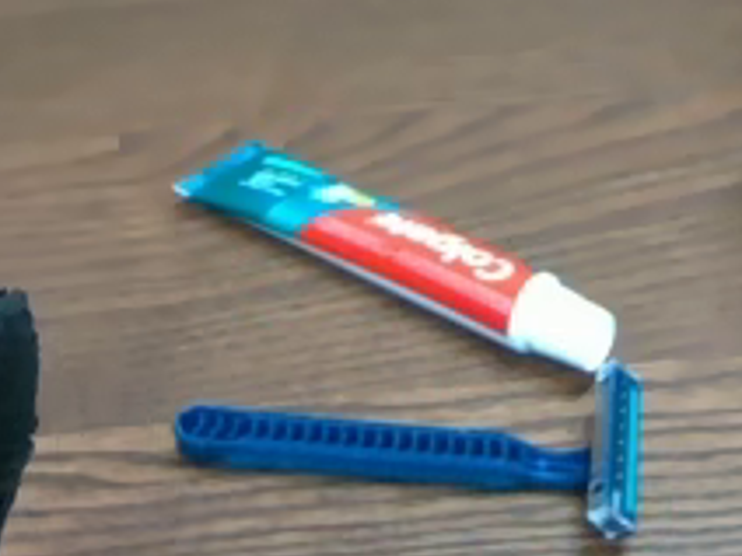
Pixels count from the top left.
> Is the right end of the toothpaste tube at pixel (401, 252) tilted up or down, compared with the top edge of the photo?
Down.
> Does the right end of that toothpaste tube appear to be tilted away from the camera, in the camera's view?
No.
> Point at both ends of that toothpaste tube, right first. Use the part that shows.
(608, 350) and (193, 152)
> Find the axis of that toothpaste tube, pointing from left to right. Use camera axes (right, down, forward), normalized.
(0.75, 0.38, -0.55)
